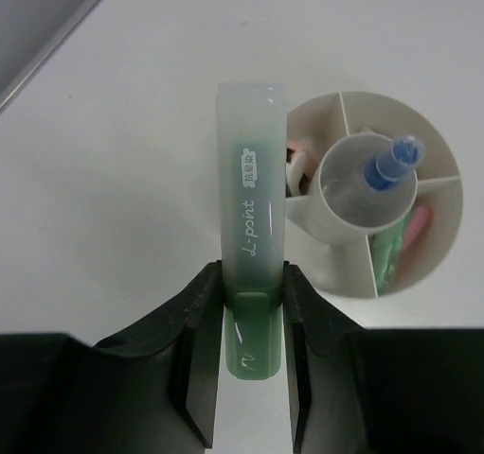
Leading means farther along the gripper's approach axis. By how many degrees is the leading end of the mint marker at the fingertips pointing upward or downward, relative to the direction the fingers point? up by 56°
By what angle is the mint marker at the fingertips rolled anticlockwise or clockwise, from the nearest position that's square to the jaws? clockwise by 1°
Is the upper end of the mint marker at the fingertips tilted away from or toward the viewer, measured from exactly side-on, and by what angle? toward by 19°
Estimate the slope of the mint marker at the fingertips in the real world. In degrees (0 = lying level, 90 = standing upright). 26°
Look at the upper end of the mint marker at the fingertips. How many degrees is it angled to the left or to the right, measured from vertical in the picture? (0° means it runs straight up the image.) 0°
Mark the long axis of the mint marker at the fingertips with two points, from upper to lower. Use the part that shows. 254,83 and 253,379
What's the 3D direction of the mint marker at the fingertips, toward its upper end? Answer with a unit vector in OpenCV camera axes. [-0.01, -0.96, -0.27]
